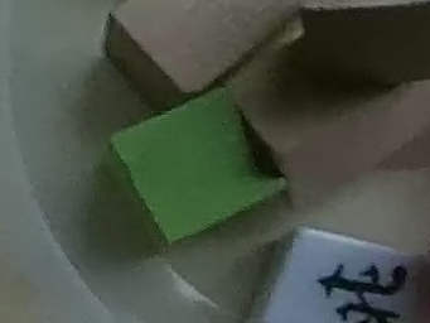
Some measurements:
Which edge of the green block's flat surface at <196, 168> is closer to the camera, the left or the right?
left
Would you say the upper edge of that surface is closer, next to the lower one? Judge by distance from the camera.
no
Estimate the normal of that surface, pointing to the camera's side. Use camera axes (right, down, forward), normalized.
[0.19, -0.22, -0.96]
